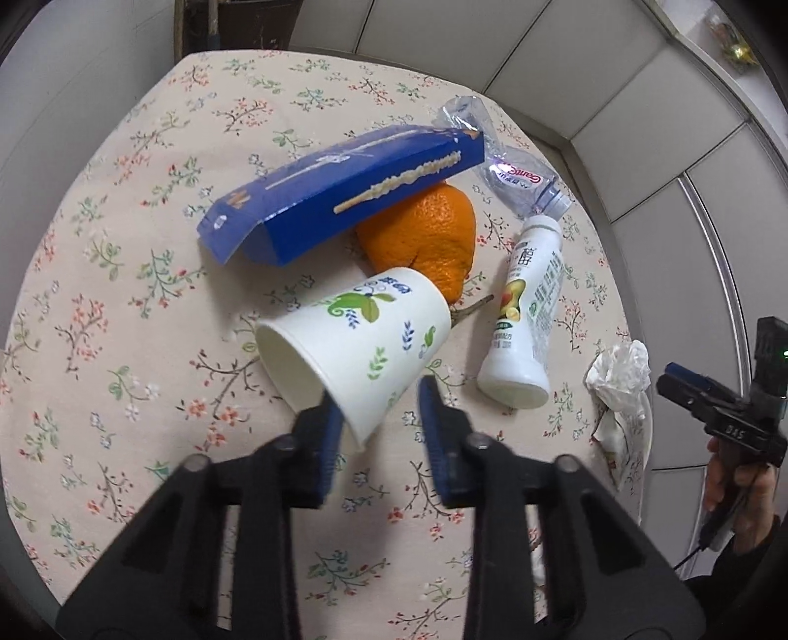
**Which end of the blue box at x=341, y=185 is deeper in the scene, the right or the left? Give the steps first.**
Ends: left x=208, y=253; right x=483, y=136
Axis, right to left (right, down, forward): (-0.76, 0.53, -0.37)
Result: The right end.

